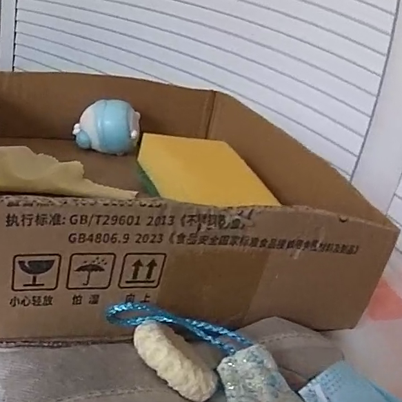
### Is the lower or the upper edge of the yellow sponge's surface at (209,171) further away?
upper

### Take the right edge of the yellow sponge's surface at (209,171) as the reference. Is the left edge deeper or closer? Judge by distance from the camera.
closer

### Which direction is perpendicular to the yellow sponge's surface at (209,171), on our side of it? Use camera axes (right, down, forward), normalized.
x=0.24, y=-0.85, z=-0.47

